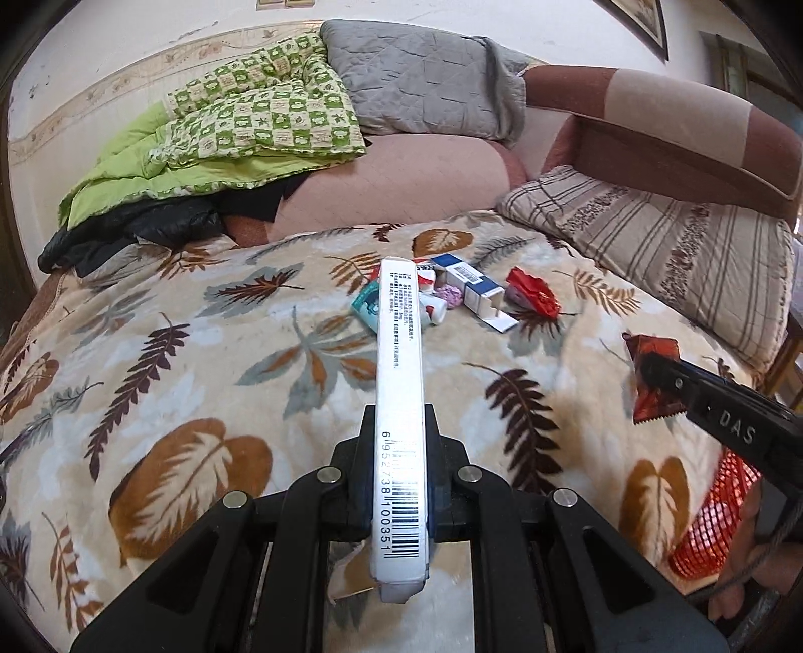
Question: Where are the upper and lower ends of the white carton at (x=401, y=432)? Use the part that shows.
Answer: (x=398, y=257) and (x=404, y=602)

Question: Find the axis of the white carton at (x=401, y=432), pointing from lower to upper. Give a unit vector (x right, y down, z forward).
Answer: (-0.02, -0.83, 0.55)

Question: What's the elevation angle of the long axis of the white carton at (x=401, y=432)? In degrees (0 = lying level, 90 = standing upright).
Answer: 20 deg.

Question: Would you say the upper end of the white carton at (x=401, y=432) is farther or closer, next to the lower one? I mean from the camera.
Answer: Farther.

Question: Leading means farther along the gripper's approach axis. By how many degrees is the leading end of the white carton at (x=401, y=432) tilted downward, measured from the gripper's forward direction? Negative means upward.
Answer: -43

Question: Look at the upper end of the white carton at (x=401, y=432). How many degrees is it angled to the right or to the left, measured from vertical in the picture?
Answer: Left by 1 deg.

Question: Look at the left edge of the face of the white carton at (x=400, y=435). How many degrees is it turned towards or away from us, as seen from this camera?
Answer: Towards by 9 deg.

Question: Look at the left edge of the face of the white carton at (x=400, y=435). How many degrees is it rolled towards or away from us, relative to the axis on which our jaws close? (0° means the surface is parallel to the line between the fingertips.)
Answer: Towards by 8 deg.

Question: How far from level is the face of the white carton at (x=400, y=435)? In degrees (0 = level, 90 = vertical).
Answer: 21 deg.

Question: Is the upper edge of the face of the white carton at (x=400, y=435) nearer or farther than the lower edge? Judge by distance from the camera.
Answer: Farther.

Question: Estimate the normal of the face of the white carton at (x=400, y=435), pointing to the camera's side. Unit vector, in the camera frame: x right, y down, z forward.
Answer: (0.15, -0.55, -0.82)

